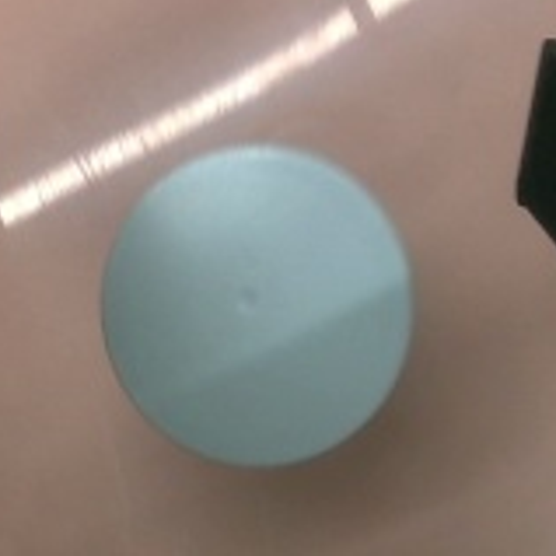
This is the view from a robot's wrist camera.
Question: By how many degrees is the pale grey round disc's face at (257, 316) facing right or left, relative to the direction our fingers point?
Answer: Left by 14 deg

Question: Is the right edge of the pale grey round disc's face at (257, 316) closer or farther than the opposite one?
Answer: Closer

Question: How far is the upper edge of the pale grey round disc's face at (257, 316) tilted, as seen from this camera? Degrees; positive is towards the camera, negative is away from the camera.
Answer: 2

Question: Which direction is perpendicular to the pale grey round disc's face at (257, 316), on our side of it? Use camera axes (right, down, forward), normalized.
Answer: x=-0.14, y=-0.01, z=-0.99

